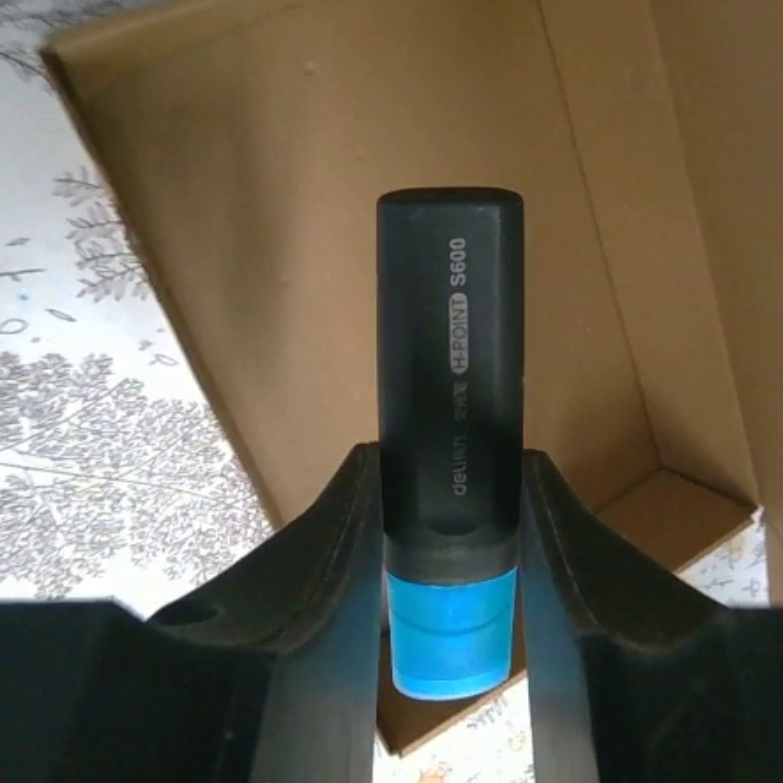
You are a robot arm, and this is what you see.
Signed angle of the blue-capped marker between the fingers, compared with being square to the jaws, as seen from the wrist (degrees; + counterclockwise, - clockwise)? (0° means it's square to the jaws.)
-1

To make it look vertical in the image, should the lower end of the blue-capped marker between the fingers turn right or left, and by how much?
0°

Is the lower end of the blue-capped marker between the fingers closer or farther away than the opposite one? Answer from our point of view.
farther away

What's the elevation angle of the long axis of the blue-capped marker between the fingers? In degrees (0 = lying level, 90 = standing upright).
2°

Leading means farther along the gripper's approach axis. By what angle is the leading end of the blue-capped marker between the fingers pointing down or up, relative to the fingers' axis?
51° up

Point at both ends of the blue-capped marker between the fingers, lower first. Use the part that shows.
<451, 699> and <455, 189>

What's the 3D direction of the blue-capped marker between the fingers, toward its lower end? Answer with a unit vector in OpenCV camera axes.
x=0.01, y=0.97, z=0.23

